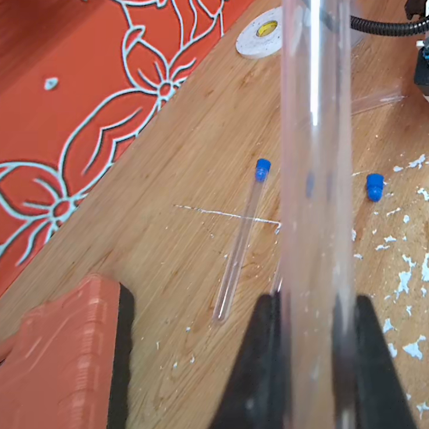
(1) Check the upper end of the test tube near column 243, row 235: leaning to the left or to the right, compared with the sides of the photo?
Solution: right
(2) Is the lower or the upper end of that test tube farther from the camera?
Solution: upper
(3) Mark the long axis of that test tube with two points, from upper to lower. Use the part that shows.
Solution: column 265, row 159 and column 217, row 323
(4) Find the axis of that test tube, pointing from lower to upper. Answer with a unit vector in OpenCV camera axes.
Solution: x=0.29, y=-0.86, z=0.42
